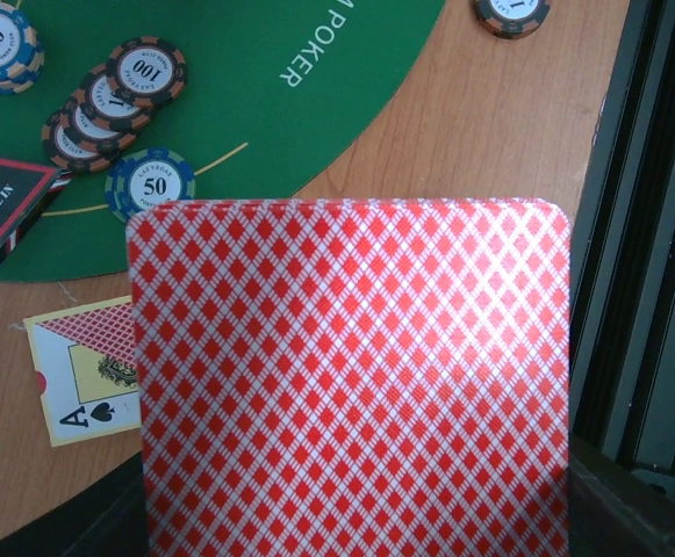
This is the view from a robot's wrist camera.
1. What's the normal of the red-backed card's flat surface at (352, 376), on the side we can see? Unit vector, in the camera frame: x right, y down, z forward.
(0.01, 0.03, -1.00)
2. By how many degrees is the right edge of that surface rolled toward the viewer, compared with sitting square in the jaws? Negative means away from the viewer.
-5
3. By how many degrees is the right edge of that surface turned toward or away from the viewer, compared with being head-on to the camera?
away by 3°
